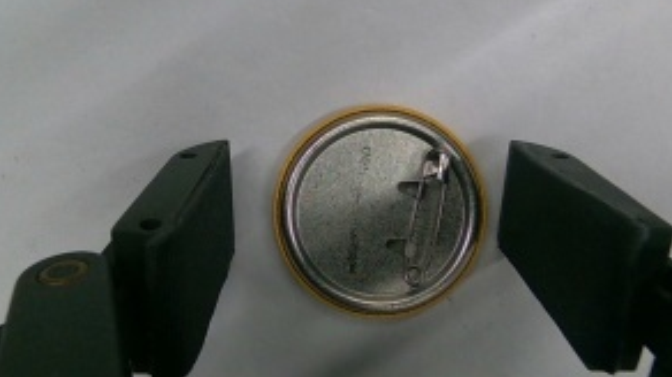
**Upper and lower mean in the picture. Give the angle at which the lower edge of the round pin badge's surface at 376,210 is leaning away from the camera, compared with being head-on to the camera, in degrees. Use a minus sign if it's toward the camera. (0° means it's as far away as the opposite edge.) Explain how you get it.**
Normal (right, down, forward): (-0.01, 0.04, -1.00)
Result: 5

